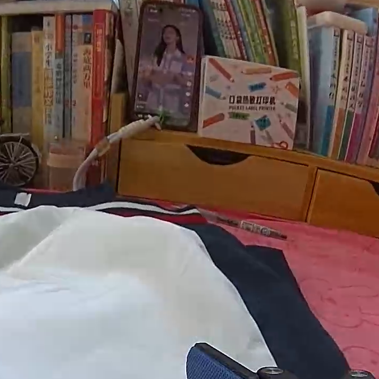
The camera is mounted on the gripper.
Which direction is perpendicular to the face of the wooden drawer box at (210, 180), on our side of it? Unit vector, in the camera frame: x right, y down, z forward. [0.08, 0.23, -0.97]
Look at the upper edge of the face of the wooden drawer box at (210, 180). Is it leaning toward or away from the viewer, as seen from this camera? toward
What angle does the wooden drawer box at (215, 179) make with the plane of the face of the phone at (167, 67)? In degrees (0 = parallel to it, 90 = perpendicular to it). 1 deg
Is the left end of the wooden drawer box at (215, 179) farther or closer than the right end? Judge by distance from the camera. closer
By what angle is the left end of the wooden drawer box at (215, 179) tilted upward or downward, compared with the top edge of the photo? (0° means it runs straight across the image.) up by 10 deg
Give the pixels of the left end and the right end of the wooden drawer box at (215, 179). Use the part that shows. (119, 164) and (309, 198)
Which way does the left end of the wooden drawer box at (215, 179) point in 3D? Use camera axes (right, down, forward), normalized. [-0.98, -0.15, -0.12]
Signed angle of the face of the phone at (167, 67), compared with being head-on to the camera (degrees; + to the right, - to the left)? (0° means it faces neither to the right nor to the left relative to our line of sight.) 2
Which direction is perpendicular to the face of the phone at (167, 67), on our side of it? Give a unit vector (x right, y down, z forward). [0.08, 0.10, -0.99]
